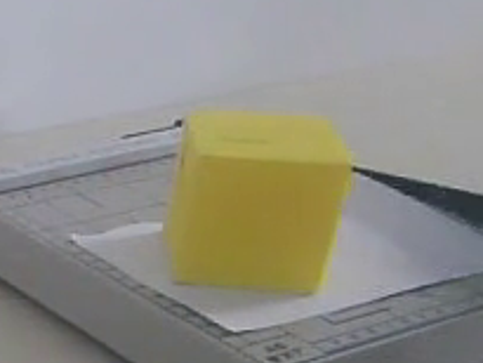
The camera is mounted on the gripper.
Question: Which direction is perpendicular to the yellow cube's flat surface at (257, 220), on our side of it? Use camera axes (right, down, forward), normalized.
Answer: x=0.13, y=0.37, z=-0.92

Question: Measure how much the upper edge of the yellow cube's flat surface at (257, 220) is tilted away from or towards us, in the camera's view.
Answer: 24 degrees towards

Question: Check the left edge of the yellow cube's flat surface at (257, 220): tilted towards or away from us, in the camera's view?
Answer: Towards

